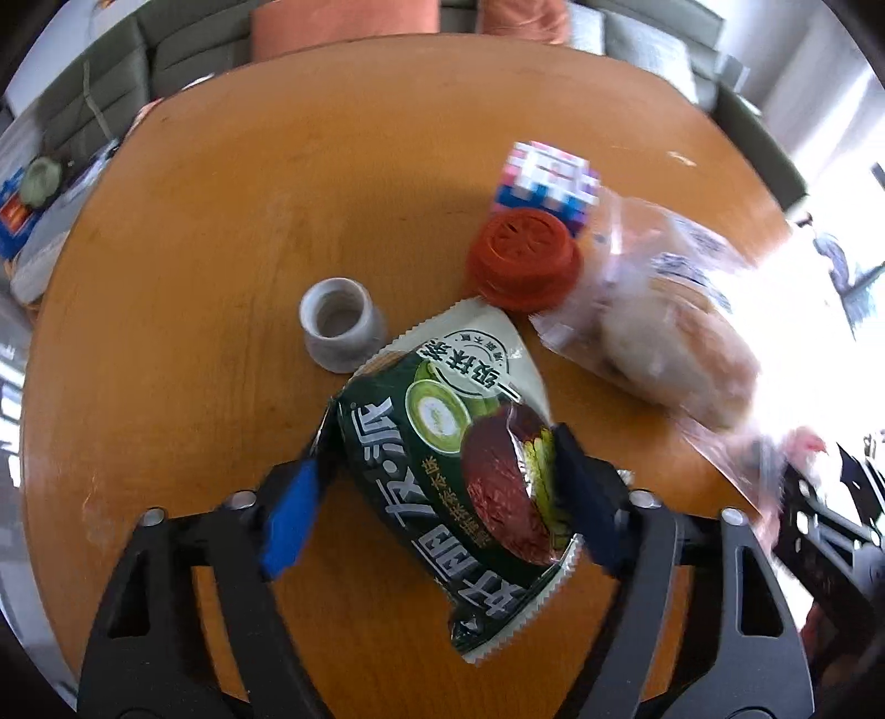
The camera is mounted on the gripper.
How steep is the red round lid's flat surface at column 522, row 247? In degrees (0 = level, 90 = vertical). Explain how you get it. Normal (right, down, forward): (-0.12, -0.33, -0.93)
Up: (0.05, -0.34, -0.94)
Result: 10 degrees
